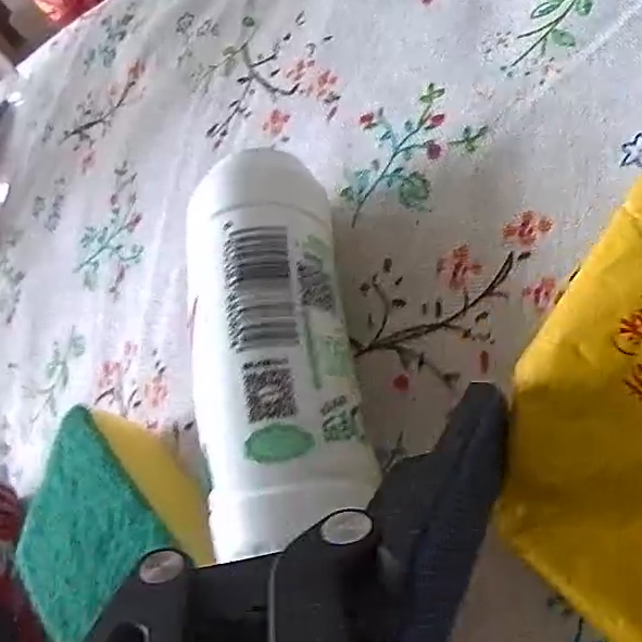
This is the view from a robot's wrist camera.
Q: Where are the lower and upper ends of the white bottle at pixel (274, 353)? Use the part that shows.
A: (308, 556) and (266, 148)
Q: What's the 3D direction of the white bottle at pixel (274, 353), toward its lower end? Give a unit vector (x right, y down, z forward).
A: (0.10, 0.88, -0.46)
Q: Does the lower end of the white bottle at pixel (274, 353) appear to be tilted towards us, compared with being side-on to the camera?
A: yep
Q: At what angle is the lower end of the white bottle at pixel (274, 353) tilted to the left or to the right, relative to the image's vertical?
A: right by 6 degrees
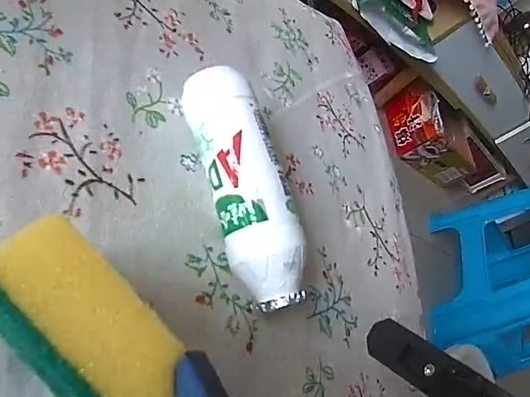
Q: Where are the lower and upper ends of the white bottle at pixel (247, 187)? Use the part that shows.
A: (282, 308) and (205, 69)
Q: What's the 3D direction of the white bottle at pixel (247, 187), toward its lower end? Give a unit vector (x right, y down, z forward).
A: (0.30, 0.92, -0.24)
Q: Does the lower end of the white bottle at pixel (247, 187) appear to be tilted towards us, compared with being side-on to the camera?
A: yep
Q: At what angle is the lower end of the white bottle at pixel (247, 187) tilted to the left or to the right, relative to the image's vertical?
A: right by 18 degrees
